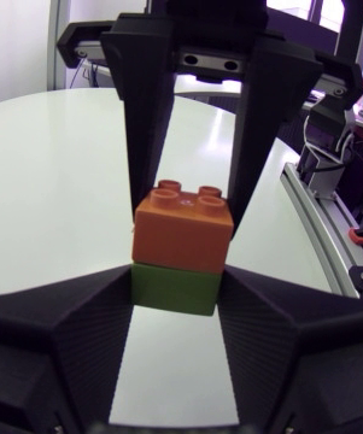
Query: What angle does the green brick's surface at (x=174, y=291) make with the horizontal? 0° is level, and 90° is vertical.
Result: 71°
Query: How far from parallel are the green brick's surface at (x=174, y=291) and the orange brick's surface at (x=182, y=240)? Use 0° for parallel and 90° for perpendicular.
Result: 1°
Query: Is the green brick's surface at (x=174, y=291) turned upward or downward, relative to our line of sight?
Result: Downward
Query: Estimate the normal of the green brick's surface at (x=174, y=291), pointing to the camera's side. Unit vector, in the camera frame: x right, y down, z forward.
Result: x=-0.07, y=0.34, z=-0.94
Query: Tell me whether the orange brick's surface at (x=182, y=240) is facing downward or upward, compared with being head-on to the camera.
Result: Downward
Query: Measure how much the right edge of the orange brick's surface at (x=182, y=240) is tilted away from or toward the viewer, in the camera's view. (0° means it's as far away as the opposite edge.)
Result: 3° toward the viewer
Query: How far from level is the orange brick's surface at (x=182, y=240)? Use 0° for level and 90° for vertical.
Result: 71°
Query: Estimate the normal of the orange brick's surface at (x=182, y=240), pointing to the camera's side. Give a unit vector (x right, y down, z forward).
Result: x=-0.06, y=0.34, z=-0.94
